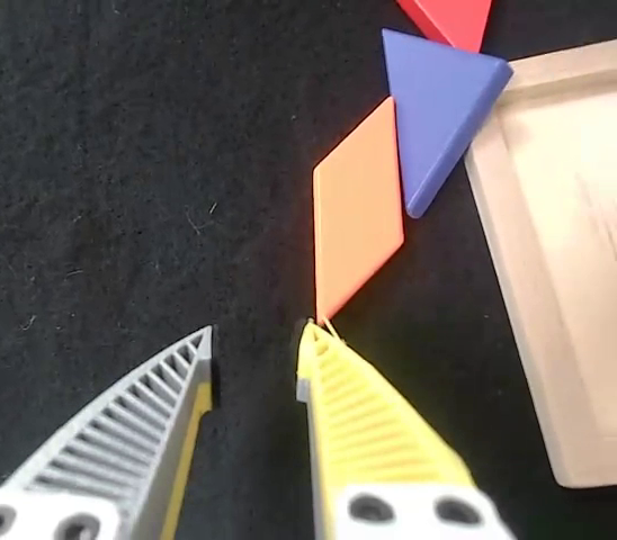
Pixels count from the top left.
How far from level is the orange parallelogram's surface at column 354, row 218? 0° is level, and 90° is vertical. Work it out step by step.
Normal (right, down, forward): (-0.41, -0.22, -0.88)
Up: (-0.04, -0.26, -0.96)
Result: 22 deg

